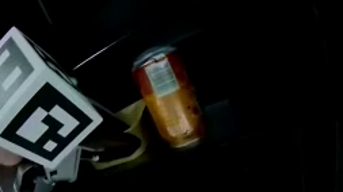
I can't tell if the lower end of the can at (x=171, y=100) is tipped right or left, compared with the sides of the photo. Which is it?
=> Right.
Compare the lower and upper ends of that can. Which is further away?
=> Lower.
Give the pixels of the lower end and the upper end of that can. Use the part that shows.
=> (x=190, y=147) and (x=149, y=50)
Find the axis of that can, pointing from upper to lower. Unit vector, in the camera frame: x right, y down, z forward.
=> (0.38, 0.91, 0.15)
